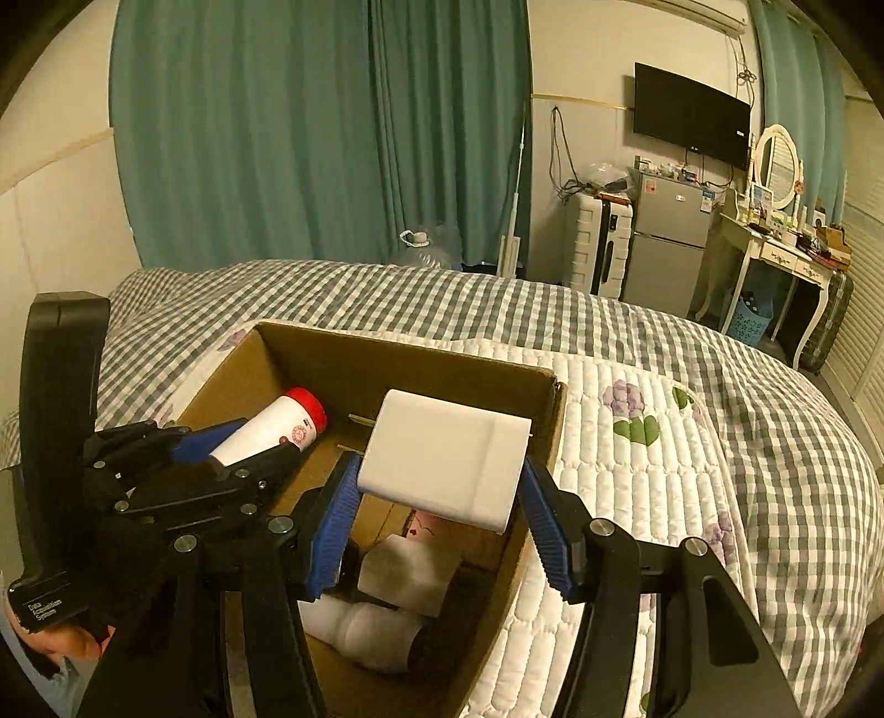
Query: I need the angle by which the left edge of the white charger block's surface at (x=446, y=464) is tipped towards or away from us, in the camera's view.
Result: 5° away
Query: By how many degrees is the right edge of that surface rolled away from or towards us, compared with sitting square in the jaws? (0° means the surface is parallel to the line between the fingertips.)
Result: 6° towards
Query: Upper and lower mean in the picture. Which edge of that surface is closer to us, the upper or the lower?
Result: lower
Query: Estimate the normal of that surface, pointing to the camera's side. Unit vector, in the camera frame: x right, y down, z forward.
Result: (-0.10, -0.47, -0.88)
